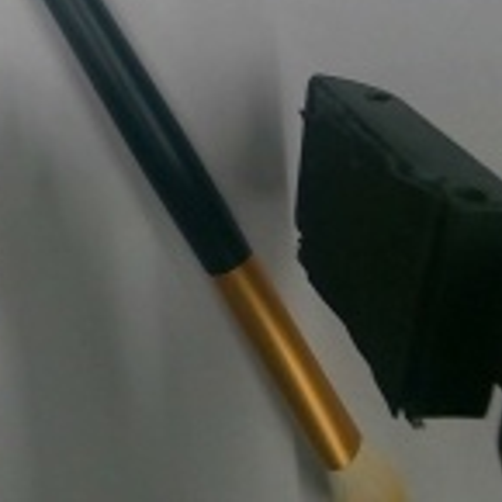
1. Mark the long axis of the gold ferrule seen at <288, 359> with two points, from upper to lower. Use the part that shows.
<231, 267> and <351, 461>
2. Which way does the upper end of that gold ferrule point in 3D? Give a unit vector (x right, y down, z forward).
[-0.49, -0.81, -0.32]
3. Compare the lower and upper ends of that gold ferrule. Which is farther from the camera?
lower
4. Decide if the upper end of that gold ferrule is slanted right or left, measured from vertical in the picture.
left
